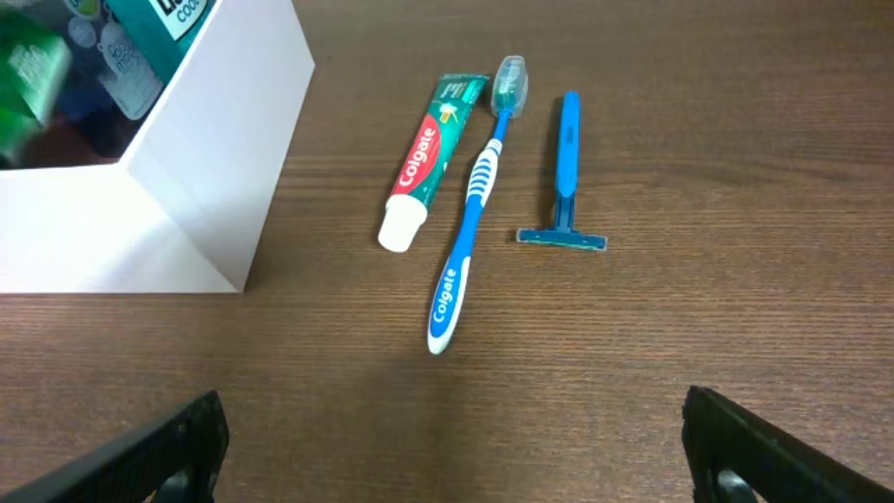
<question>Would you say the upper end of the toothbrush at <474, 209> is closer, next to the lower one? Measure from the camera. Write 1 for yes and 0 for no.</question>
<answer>0</answer>
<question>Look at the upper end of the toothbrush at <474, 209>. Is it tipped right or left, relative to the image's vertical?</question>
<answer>right</answer>
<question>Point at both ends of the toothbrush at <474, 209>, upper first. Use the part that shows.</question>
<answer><521, 56> and <431, 352></answer>
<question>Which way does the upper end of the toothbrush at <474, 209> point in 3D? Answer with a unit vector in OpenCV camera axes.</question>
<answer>[0.27, -0.83, 0.49]</answer>
